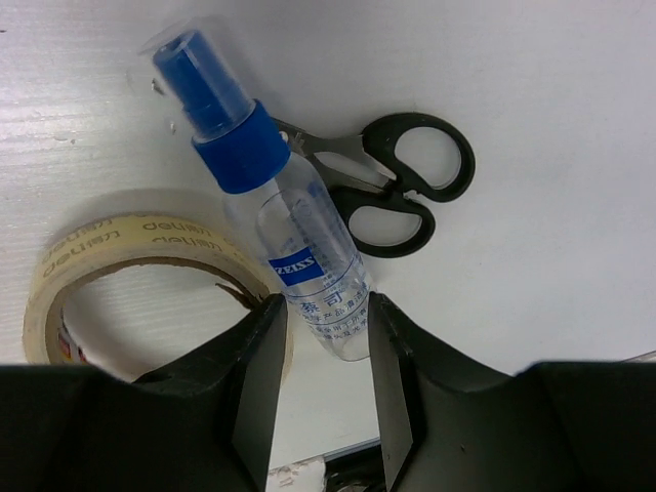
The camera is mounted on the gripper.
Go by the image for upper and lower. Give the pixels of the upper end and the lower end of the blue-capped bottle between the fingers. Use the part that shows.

(174, 37) and (367, 355)

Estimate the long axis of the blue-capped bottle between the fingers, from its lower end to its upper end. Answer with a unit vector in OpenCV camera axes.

[-0.45, -0.78, -0.43]

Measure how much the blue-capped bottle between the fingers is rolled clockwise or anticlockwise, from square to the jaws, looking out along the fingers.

Anticlockwise by 27 degrees.

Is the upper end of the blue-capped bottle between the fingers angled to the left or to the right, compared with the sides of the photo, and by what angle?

To the left by 31 degrees.

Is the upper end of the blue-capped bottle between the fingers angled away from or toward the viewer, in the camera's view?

Toward the viewer.

